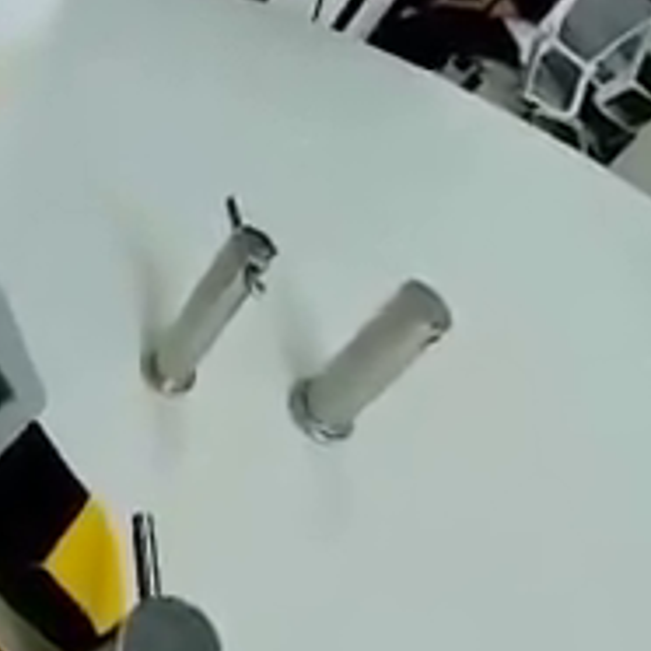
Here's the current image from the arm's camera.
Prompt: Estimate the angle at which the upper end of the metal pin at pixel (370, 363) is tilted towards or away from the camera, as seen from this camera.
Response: 35 degrees towards

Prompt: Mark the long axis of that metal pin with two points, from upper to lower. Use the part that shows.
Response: (435, 295) and (304, 430)

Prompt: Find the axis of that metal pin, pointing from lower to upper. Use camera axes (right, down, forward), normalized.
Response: (0.54, -0.62, -0.57)

